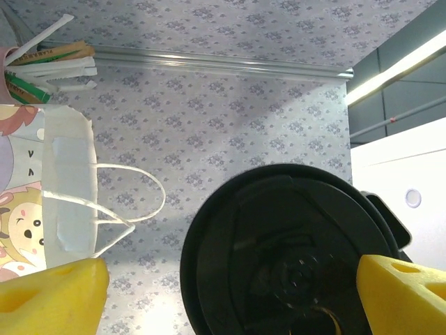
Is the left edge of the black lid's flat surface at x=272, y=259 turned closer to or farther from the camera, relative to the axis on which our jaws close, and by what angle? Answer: farther by 2 degrees
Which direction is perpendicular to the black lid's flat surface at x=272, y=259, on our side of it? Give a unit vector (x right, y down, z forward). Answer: x=-0.06, y=-0.11, z=-0.99
